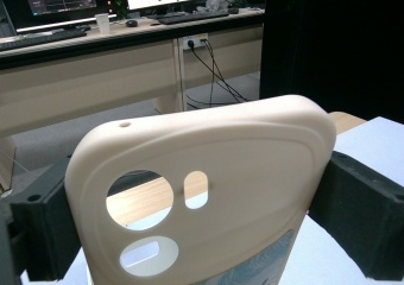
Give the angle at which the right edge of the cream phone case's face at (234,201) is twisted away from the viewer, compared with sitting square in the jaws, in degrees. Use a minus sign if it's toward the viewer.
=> 12
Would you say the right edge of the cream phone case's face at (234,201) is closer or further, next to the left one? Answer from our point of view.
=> further
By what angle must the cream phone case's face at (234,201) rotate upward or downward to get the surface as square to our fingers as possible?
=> turn it 6° upward
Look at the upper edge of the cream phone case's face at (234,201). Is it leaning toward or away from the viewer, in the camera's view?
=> toward the viewer
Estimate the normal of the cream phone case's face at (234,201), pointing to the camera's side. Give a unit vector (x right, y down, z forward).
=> (0.28, 0.40, -0.88)
